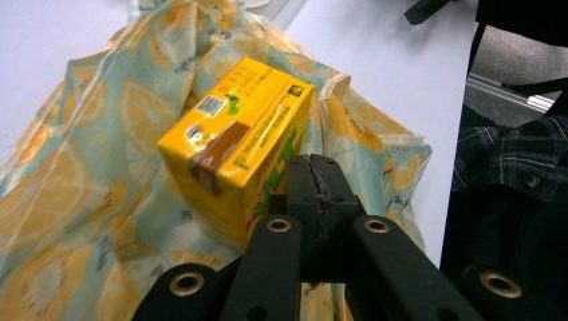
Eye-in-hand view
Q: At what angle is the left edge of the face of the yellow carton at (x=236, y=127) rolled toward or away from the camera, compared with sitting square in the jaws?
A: 7 degrees toward
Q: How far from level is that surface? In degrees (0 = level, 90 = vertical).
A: 3 degrees
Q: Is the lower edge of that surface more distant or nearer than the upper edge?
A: Nearer
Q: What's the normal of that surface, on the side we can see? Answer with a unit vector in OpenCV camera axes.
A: x=0.12, y=-0.53, z=-0.84
